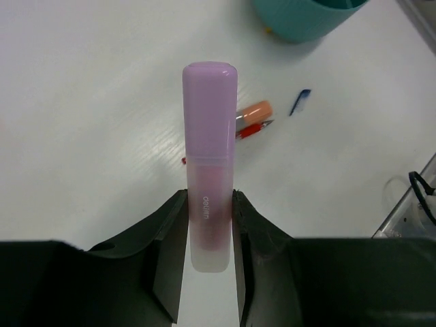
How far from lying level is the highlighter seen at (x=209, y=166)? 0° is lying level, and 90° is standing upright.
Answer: 29°
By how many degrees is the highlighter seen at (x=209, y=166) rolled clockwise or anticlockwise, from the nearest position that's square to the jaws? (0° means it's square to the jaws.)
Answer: 3° clockwise
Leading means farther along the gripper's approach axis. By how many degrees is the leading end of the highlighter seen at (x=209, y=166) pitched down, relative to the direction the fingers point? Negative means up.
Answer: -66
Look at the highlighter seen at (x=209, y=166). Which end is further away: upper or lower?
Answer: the lower end
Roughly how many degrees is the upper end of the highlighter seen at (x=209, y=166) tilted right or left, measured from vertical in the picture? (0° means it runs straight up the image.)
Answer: 1° right
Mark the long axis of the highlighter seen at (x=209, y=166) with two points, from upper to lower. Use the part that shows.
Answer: (x=211, y=62) and (x=208, y=272)
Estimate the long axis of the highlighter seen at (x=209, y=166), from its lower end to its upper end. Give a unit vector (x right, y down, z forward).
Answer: [0.03, -0.90, -0.43]
